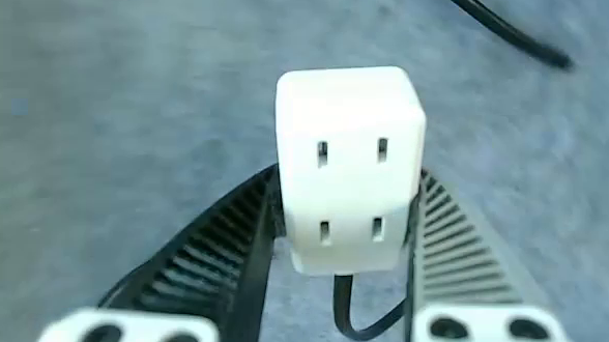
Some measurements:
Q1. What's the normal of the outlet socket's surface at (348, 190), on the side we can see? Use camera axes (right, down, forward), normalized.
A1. [-0.01, 0.63, -0.77]

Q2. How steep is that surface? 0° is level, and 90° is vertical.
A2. 15°

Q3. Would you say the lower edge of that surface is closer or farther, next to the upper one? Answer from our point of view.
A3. Farther

